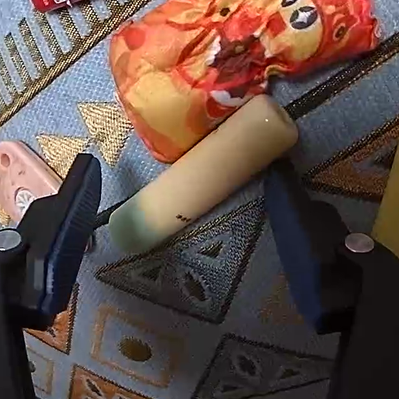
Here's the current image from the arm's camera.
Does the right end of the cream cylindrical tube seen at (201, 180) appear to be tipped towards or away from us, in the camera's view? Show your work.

Ends: right (286, 112); left (112, 245)
Axis, left to right (right, down, forward): x=0.71, y=-0.53, z=-0.46
Result: Towards.

